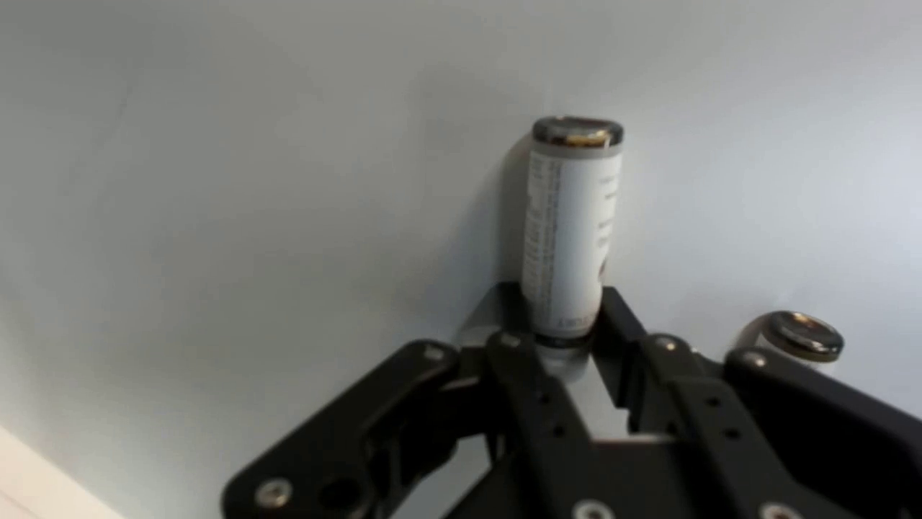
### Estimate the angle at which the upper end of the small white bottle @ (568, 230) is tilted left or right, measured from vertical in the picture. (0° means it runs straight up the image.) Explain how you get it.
Ends: upper (576, 116); lower (560, 340)
Result: right by 4°

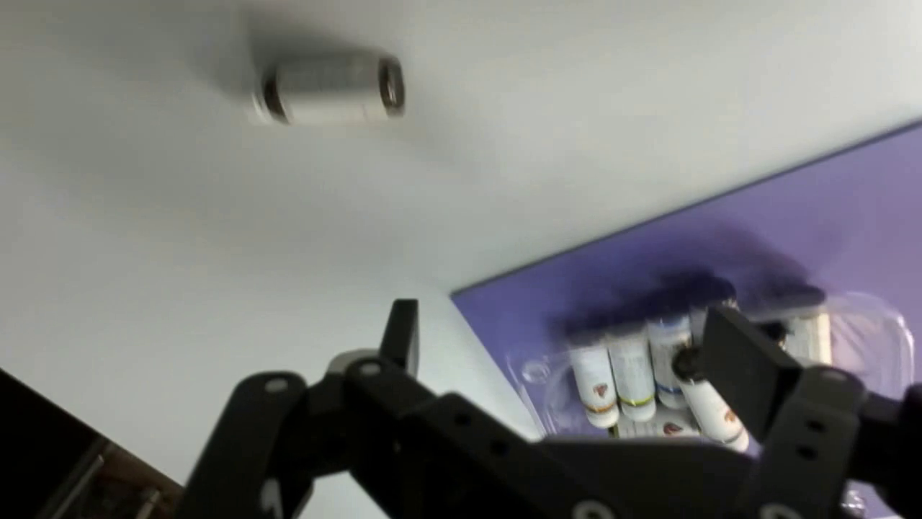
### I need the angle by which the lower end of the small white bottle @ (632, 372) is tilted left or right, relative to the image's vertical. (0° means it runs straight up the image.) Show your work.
Ends: lower (640, 421); upper (625, 324)
Result: right by 9°

